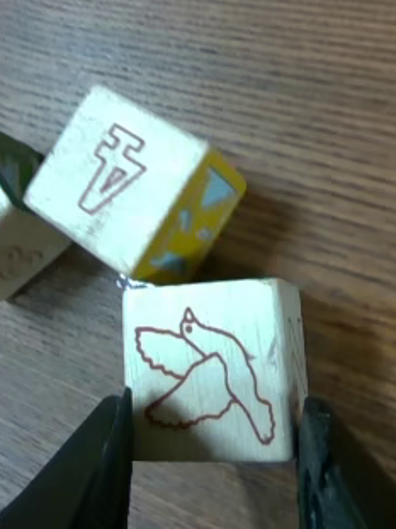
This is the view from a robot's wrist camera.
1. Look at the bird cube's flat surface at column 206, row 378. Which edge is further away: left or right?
Left
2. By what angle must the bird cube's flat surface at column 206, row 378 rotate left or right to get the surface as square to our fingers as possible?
Turn it 19° right
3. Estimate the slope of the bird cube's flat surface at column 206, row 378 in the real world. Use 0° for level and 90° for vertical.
1°
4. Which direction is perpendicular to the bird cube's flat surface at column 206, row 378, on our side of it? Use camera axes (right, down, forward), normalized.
x=-0.31, y=-0.10, z=-0.94
